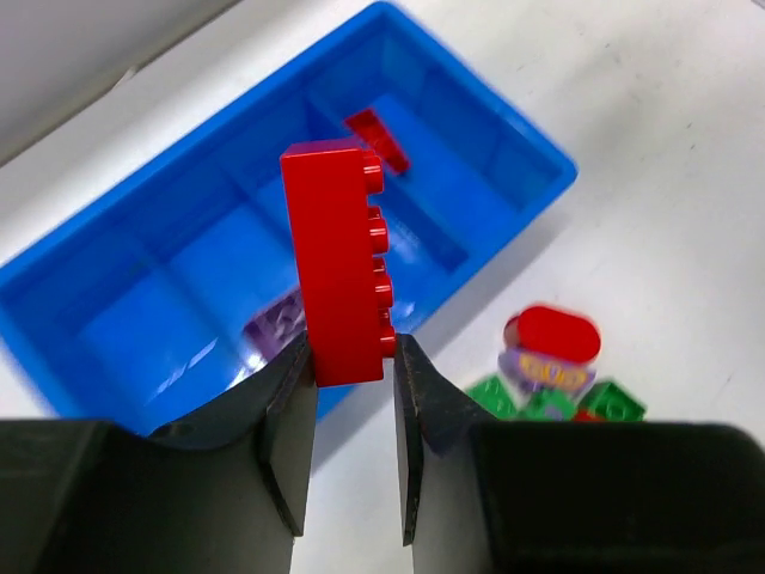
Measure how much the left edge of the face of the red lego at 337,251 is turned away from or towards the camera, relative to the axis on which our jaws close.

towards by 6°

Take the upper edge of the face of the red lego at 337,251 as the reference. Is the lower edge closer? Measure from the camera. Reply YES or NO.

NO

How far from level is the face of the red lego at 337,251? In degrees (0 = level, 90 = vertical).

39°

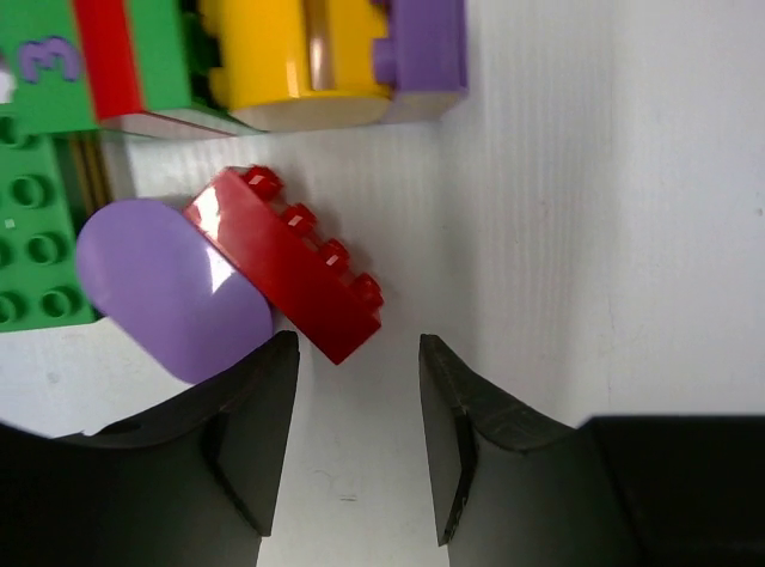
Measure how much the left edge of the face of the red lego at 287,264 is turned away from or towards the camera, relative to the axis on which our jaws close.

towards by 6°

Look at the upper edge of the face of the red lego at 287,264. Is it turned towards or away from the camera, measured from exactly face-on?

towards

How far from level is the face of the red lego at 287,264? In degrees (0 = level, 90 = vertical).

3°

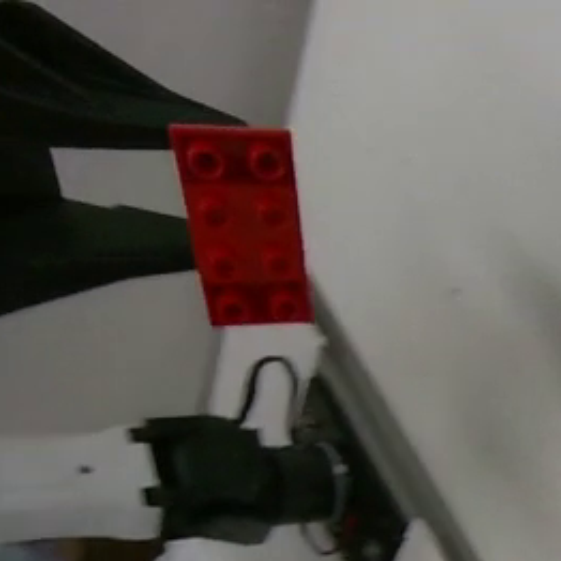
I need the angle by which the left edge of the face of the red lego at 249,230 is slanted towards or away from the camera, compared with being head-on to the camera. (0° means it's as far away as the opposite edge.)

towards by 2°

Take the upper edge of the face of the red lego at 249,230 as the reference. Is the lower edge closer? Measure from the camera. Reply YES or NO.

NO

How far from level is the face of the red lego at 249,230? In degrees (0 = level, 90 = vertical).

77°

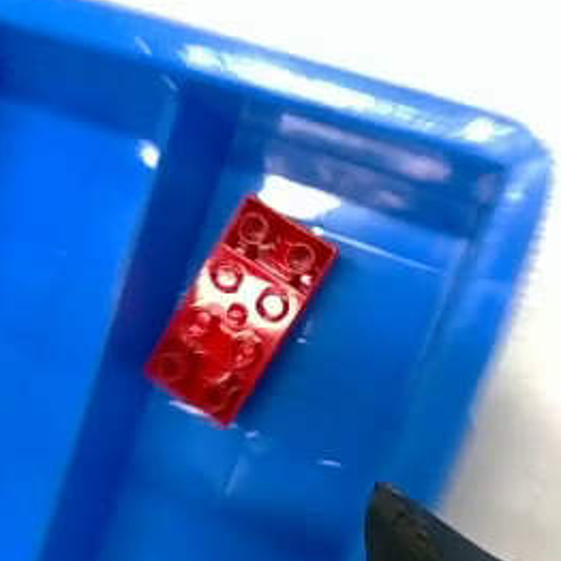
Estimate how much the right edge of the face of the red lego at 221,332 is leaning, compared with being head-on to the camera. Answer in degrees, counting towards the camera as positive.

11

